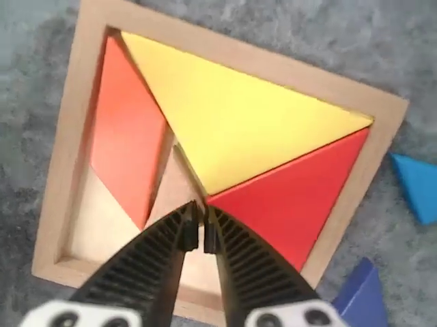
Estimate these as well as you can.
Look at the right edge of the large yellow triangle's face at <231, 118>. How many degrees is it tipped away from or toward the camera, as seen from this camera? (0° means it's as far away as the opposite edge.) Toward by 1°.
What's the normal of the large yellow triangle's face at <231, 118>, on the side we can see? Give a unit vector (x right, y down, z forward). [-0.05, 0.24, -0.97]
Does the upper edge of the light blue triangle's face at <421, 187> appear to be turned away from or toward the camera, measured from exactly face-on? Toward.
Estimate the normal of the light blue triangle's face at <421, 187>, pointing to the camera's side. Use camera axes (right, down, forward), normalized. [-0.06, 0.32, -0.95]
